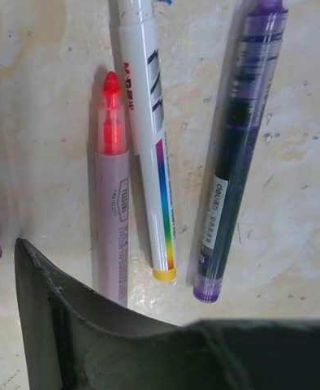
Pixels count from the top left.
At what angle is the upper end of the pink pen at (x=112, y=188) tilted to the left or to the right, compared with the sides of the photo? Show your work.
Ends: upper (x=110, y=71); lower (x=114, y=304)
Result: 1° to the left.
